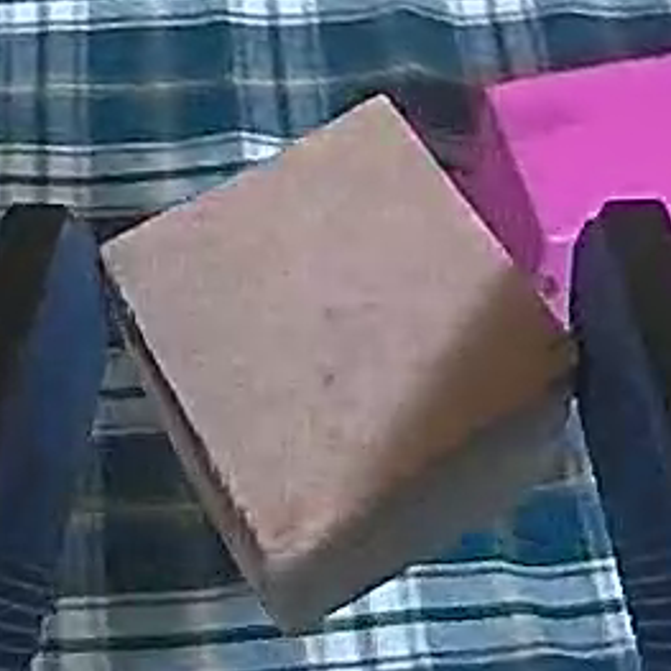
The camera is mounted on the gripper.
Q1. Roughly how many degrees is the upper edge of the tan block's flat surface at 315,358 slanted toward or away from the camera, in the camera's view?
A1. 23° away

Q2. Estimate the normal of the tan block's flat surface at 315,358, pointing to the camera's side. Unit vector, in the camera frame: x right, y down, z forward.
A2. x=-0.02, y=-0.41, z=-0.91

